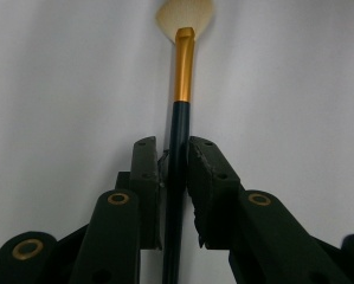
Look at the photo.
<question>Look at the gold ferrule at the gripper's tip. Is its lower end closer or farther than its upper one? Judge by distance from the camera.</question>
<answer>closer</answer>
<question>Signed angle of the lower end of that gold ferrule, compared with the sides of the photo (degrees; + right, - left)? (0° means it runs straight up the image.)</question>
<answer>-3</answer>
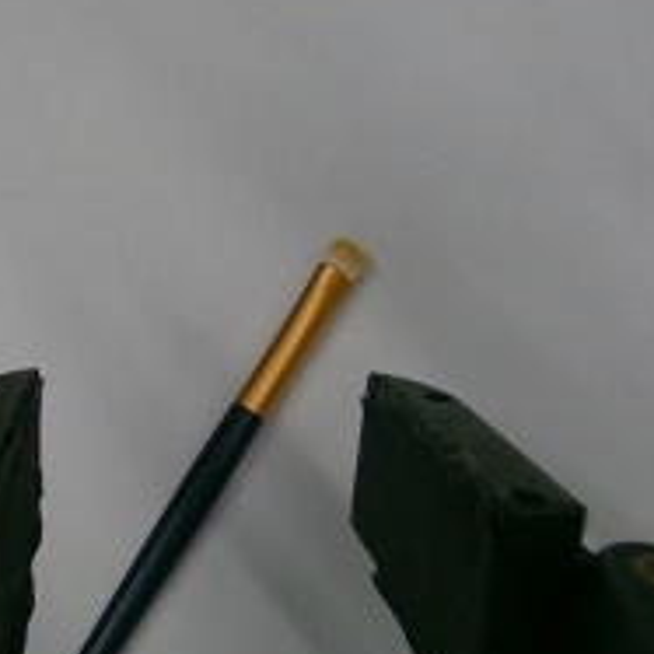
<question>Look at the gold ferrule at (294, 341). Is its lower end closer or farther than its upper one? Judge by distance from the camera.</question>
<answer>closer</answer>
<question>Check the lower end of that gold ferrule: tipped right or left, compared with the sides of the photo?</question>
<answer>left</answer>
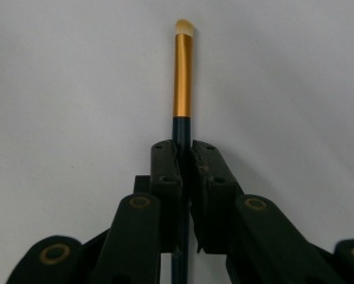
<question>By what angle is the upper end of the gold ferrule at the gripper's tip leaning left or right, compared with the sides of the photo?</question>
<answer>2° right</answer>
